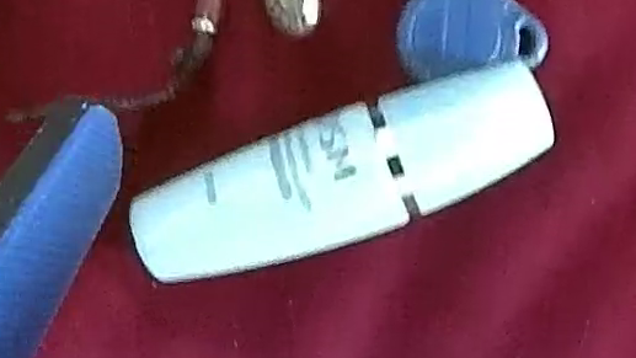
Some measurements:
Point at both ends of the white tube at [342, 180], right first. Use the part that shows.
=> [544, 99] and [135, 246]
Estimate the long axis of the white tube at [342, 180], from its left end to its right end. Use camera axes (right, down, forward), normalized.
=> x=0.93, y=-0.34, z=-0.14
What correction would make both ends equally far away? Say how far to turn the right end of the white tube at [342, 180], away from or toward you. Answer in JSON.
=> {"turn": "away", "degrees": 7}
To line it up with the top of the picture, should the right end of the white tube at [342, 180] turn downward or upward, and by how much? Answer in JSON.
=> {"turn": "down", "degrees": 20}
